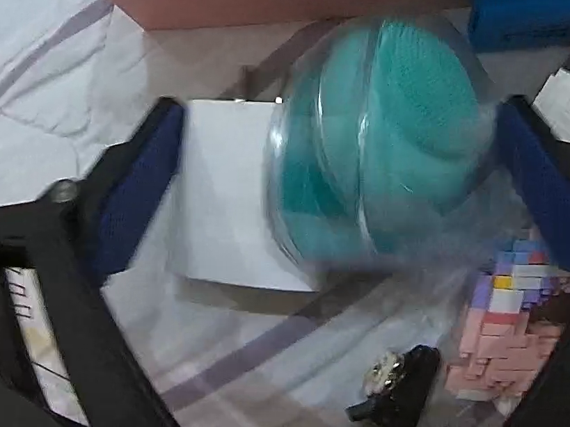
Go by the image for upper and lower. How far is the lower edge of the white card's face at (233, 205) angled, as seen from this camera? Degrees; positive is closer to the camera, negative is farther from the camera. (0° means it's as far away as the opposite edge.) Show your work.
Normal (right, down, forward): x=-0.23, y=0.00, z=-0.97
Result: 1
